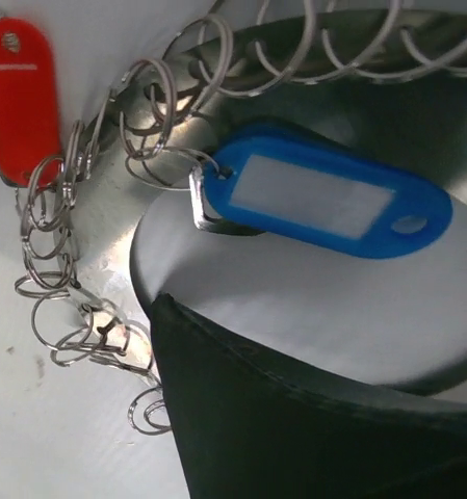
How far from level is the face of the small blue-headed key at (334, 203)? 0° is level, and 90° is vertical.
4 deg.
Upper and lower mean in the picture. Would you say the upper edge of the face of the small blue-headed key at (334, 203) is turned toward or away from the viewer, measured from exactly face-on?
Toward the viewer.
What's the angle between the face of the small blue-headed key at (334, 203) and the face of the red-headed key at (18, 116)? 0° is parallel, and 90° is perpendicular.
14 deg.
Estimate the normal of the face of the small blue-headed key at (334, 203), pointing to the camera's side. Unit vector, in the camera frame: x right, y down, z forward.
x=-0.09, y=0.61, z=-0.79
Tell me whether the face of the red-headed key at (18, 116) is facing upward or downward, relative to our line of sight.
Downward.
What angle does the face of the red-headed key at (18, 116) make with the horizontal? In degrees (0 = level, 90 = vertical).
18 deg.
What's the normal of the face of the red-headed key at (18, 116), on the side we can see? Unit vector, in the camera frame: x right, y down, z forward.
x=0.15, y=0.58, z=-0.80
